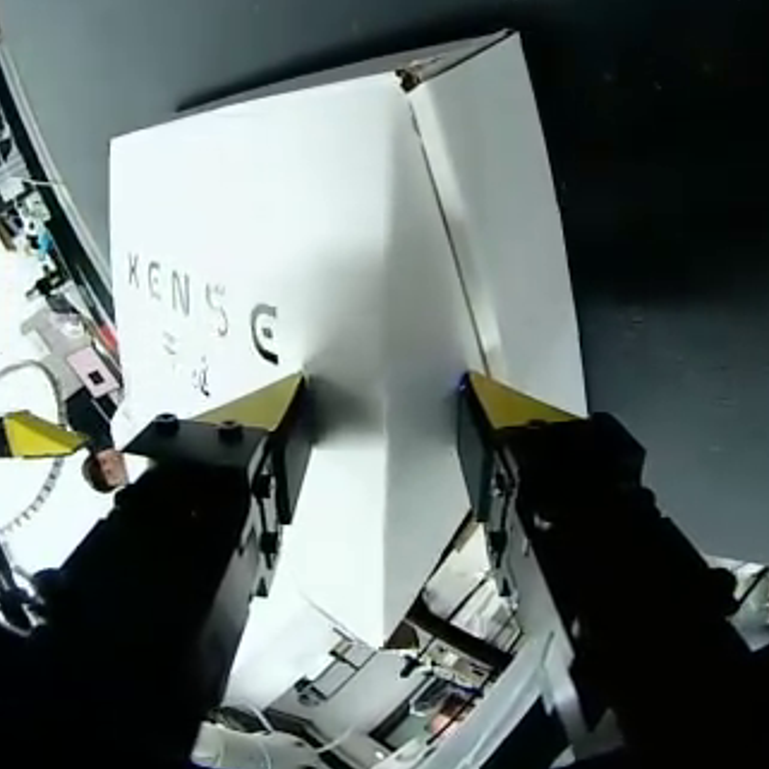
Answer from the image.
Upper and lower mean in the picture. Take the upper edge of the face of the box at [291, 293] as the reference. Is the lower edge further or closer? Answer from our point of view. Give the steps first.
Normal (right, down, forward): [-0.67, 0.32, -0.67]
Result: further
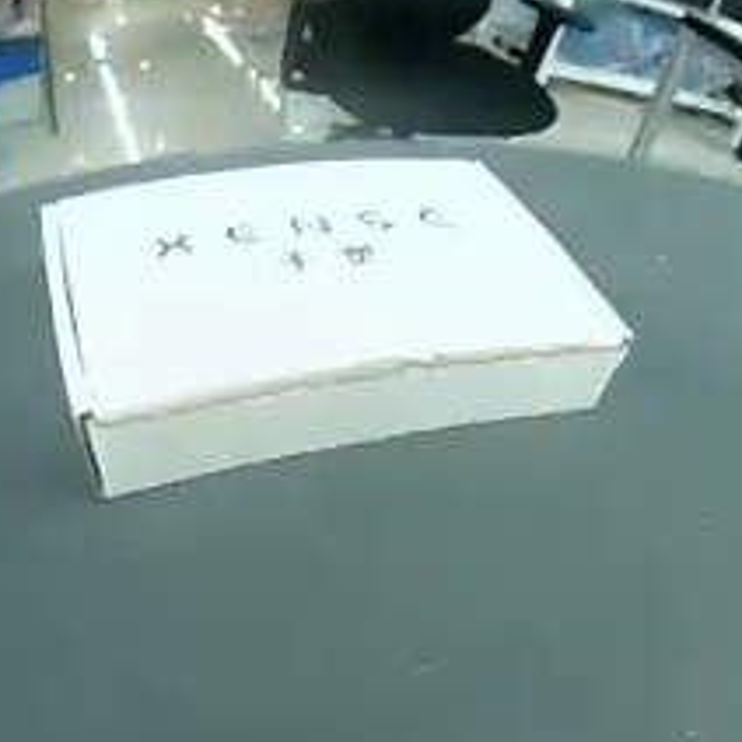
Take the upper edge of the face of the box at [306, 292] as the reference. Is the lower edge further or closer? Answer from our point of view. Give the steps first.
Normal (right, down, forward): [0.15, -0.72, -0.68]
Result: closer
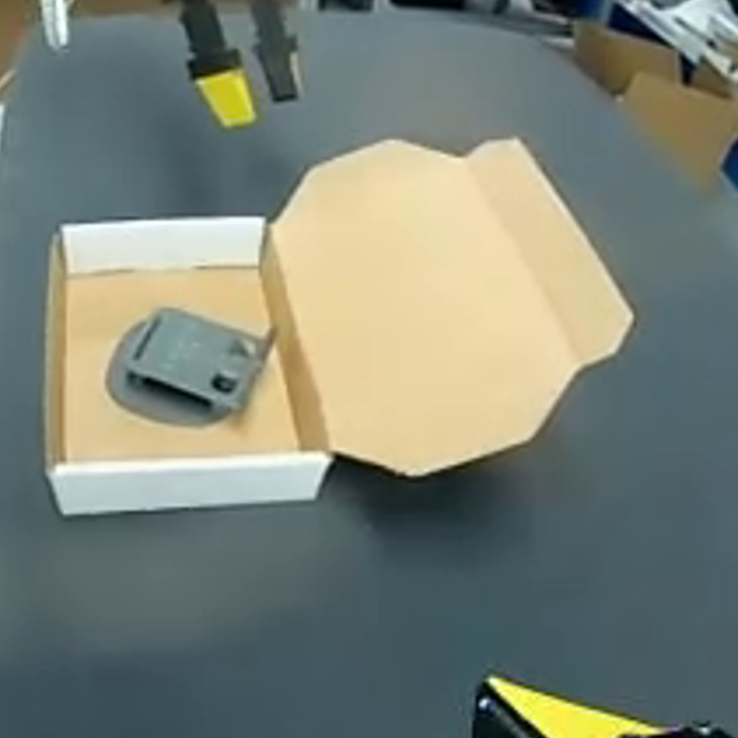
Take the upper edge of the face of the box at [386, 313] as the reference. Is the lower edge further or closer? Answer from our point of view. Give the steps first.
Normal (right, down, forward): [-0.18, -0.57, -0.81]
Result: closer
